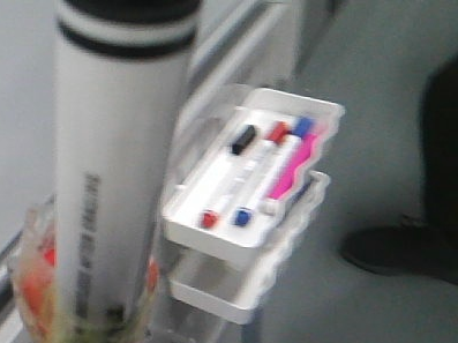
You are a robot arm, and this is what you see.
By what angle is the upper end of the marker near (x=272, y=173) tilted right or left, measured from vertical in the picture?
Right by 34 degrees.
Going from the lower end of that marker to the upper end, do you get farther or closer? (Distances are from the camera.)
Farther.
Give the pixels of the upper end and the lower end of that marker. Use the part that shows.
(x=309, y=118) and (x=237, y=225)
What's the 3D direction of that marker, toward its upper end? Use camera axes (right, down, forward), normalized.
(0.43, -0.62, 0.66)
